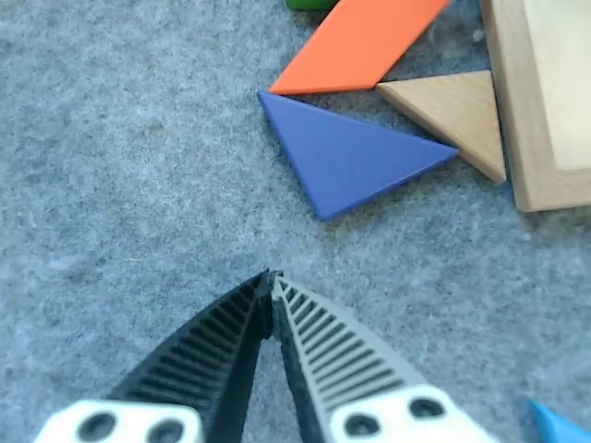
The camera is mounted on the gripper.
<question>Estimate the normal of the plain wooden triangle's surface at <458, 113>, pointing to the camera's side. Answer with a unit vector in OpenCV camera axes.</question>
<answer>x=-0.11, y=-0.09, z=-0.99</answer>
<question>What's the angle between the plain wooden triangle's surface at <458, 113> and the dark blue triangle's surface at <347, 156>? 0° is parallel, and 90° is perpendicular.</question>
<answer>1°</answer>
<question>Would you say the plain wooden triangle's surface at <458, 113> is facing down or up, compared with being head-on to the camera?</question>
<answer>Up</answer>
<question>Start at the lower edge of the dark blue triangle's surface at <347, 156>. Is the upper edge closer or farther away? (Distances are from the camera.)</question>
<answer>Farther away</answer>
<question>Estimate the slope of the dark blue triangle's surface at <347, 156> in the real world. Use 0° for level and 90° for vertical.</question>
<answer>1°</answer>
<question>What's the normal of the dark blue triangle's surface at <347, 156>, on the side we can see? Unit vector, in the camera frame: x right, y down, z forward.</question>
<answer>x=-0.10, y=-0.09, z=-0.99</answer>
